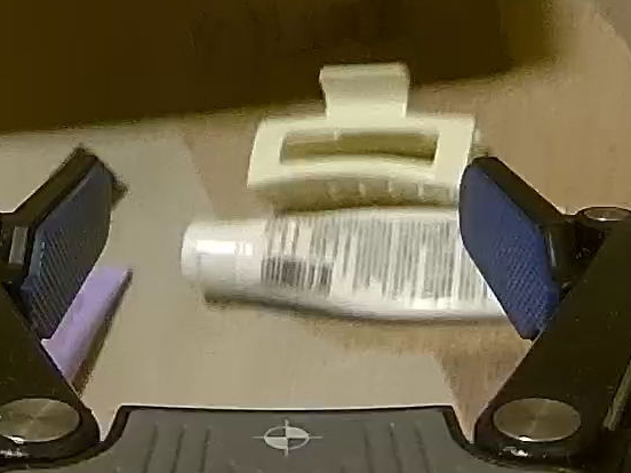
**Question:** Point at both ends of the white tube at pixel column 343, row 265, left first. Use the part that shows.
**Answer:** column 181, row 254 and column 506, row 269

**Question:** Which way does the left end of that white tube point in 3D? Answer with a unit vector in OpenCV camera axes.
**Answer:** [-0.99, -0.05, 0.11]

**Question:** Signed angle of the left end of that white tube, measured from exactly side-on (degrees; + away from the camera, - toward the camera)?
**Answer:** 5

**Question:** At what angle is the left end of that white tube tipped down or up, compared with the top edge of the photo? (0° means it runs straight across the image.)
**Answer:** 3° up

